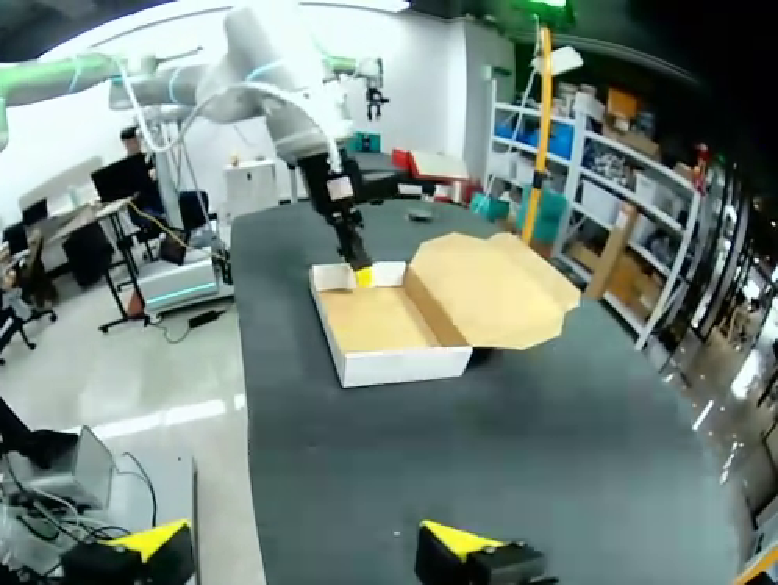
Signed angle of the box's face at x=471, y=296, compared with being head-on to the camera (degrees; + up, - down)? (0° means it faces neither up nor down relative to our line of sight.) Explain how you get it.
Normal (right, down, forward): [-0.22, -0.77, -0.59]
Result: 51
